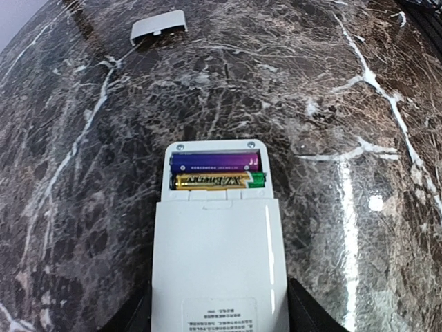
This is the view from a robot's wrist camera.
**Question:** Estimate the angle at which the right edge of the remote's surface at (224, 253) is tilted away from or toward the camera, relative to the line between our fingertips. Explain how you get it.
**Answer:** Normal (right, down, forward): (-0.01, -0.55, -0.84)
Line between the fingertips: (1.00, -0.02, 0.01)
Result: 0 degrees

